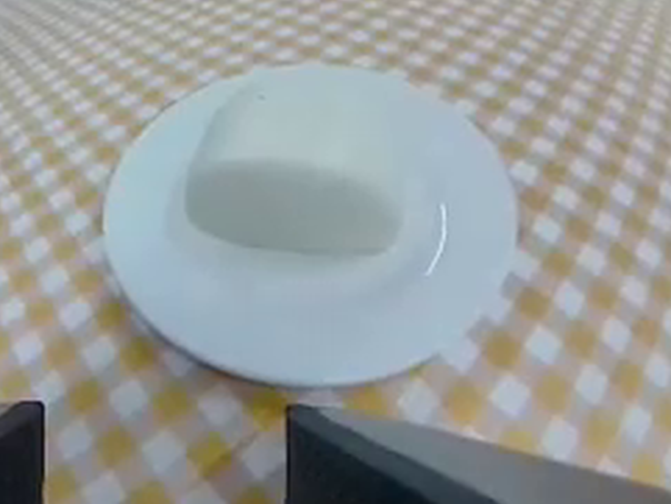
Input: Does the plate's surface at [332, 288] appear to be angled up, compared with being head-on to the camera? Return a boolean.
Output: true
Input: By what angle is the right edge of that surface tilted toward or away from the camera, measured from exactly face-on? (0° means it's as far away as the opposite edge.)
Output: 6° away
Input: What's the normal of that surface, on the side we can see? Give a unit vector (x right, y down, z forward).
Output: (0.10, -0.49, -0.87)
